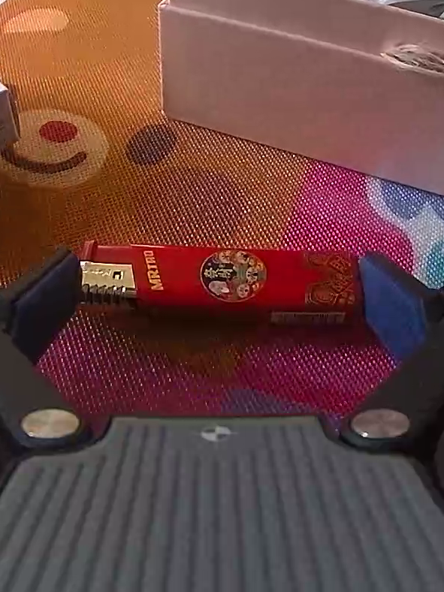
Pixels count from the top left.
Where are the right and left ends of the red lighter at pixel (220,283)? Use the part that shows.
(363,293) and (78,266)

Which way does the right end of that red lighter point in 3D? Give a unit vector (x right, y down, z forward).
(0.99, 0.10, -0.03)

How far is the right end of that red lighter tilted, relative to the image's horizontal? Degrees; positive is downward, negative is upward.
6

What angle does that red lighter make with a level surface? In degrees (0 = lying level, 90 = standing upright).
1°

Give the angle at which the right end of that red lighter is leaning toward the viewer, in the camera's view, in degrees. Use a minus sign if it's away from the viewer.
2

